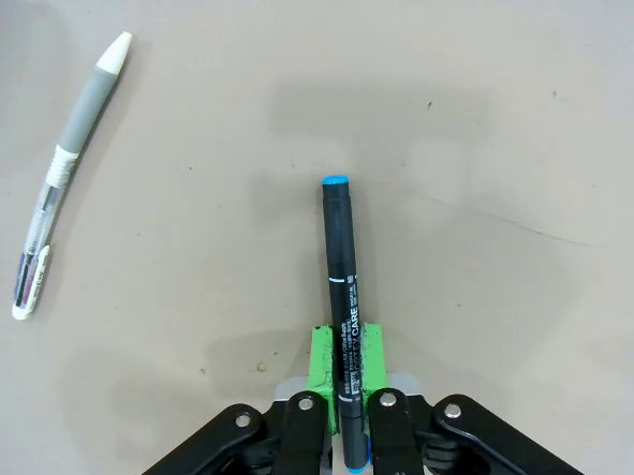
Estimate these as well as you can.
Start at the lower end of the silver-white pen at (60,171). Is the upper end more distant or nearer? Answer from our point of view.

nearer

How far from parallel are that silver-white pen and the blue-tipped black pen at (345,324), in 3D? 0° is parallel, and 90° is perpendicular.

39 degrees

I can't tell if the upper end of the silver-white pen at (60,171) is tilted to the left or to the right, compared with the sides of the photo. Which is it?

to the right

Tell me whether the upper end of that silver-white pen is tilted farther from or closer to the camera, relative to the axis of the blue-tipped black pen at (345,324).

closer to the camera

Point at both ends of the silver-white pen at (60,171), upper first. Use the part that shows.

(128,33) and (19,319)

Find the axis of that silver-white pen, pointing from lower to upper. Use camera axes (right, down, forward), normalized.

[0.55, -0.80, -0.22]

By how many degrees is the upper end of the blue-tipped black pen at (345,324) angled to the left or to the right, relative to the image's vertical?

4 degrees to the left

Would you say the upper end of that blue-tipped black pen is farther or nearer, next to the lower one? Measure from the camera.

nearer

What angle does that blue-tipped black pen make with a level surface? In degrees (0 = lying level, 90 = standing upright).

8 degrees

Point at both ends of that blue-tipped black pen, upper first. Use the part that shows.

(334,176) and (356,473)

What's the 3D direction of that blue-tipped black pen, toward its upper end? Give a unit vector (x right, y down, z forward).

[-0.08, -0.99, -0.07]

